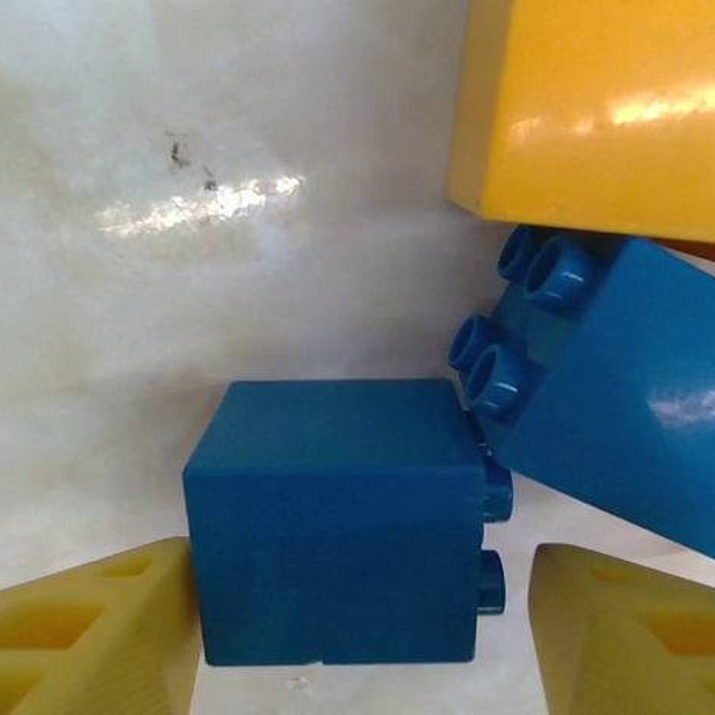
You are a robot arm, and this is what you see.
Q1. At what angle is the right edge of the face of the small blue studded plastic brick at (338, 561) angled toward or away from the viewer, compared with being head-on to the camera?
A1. 3° toward the viewer.

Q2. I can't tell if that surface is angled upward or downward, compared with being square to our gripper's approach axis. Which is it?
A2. Upward.

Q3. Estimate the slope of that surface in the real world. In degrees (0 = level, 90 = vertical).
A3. 2°.

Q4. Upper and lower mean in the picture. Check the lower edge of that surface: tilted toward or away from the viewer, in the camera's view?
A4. Away from the viewer.

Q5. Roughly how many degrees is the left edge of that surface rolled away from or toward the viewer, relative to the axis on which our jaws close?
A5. 0°.

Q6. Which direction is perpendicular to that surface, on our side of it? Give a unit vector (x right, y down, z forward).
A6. x=-0.01, y=0.28, z=-0.96

